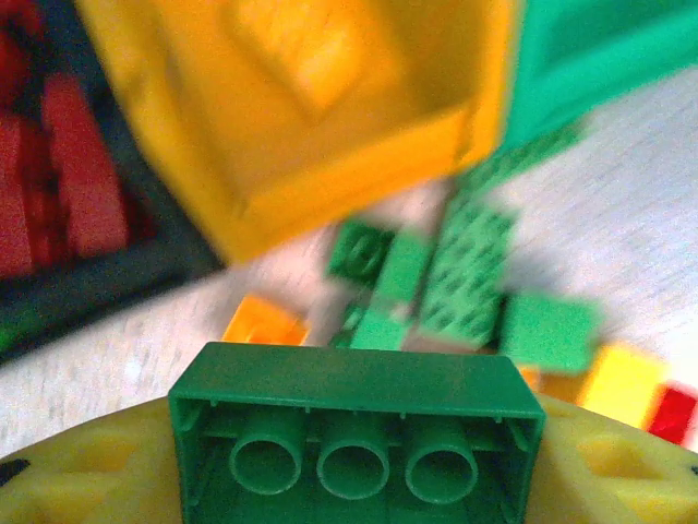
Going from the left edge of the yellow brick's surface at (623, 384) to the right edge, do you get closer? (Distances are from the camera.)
No.
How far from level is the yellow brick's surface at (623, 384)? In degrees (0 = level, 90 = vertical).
2°.
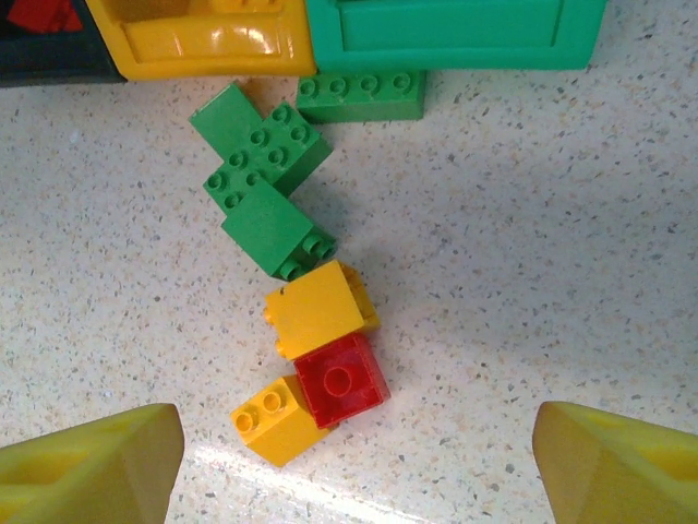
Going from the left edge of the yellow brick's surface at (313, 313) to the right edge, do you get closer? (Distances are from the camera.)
Yes.
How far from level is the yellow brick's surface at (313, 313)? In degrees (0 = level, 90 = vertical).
1°.
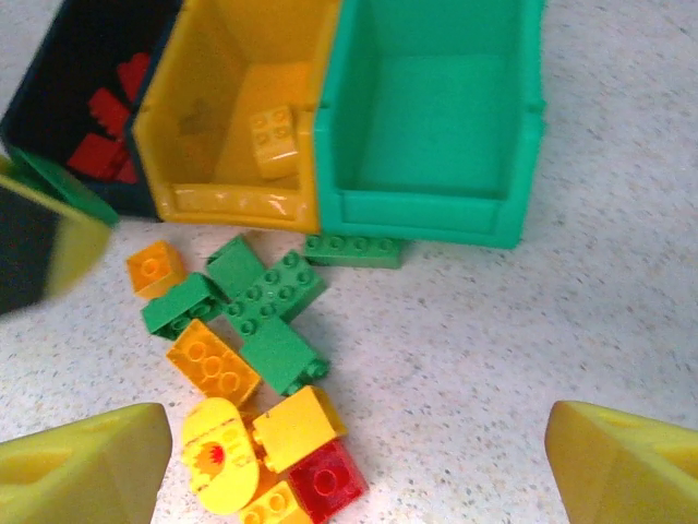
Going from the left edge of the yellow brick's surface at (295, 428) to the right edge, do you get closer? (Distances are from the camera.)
Yes.
